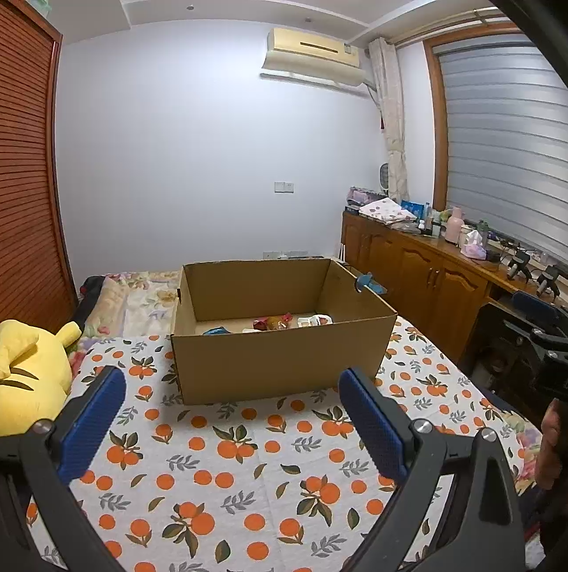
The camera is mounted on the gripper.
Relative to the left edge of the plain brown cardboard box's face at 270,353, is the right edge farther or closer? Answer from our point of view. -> farther
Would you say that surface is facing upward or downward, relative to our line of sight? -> down
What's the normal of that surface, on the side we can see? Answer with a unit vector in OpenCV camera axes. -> (0.28, 0.45, -0.85)
